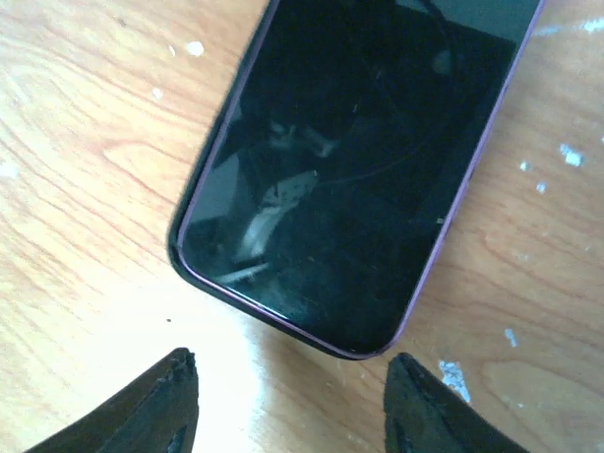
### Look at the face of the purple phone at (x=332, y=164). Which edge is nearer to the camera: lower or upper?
Lower.

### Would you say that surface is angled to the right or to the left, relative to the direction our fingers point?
Left.

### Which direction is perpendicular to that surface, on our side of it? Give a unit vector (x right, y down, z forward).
(-0.15, -0.10, -0.98)

